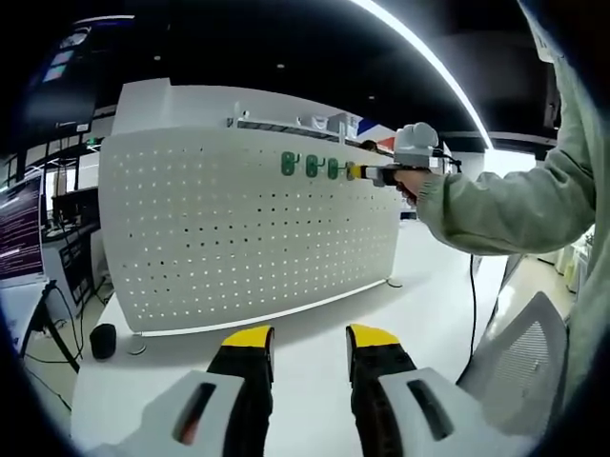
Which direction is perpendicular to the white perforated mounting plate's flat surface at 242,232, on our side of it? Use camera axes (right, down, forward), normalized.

x=0.50, y=0.20, z=-0.85

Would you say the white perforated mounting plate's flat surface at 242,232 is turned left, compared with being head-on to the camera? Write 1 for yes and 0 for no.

0

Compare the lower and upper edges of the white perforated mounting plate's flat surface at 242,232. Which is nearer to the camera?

Upper

